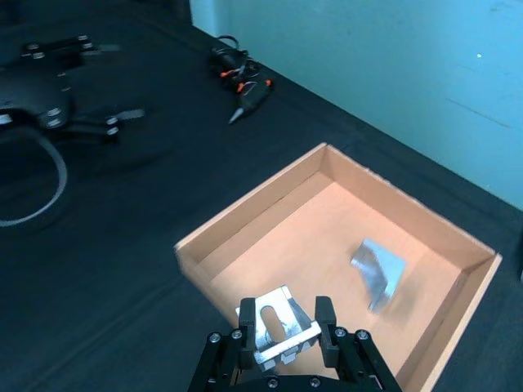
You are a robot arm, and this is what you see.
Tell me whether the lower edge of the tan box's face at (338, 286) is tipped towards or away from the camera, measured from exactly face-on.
Towards the camera.
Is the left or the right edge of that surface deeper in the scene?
The right edge.
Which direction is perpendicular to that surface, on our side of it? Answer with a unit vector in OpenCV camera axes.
x=0.09, y=-0.65, z=-0.75
